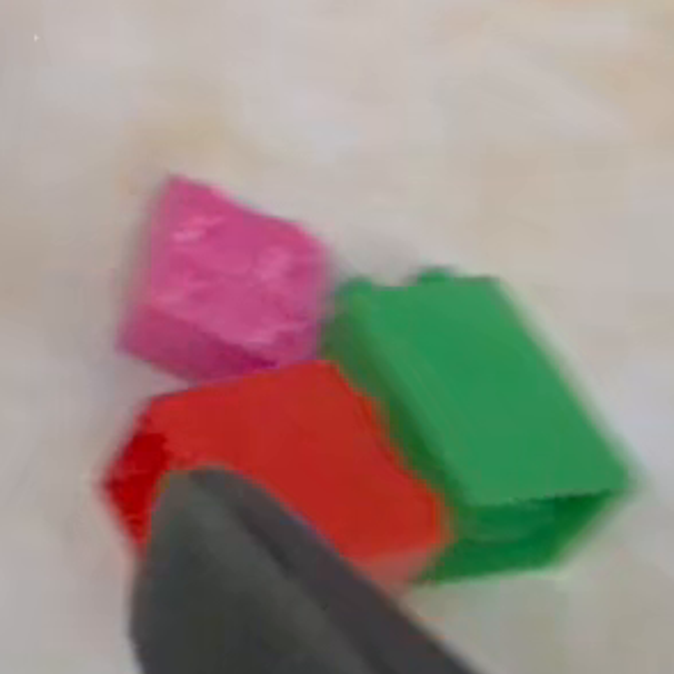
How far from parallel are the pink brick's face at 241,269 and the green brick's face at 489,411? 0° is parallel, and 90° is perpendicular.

5 degrees

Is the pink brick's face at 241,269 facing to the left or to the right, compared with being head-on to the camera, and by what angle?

17 degrees to the right

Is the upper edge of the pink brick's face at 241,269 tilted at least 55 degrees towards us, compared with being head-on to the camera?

nope

